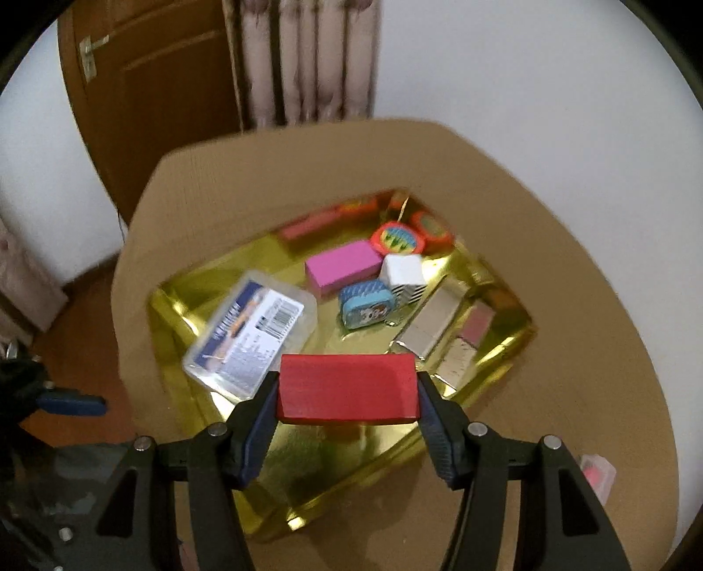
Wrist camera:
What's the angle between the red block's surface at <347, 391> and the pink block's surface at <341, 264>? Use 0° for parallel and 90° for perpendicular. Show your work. Normal (right, down, forward): x=0.00, y=-0.50, z=-0.87
Other normal: x=0.11, y=-0.54, z=-0.83
Result: 7 degrees.
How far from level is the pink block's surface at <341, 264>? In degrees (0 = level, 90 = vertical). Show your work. Normal (right, down, forward): x=0.11, y=-0.54, z=-0.83
Up: x=0.07, y=-0.58, z=-0.81
Result: 4 degrees.
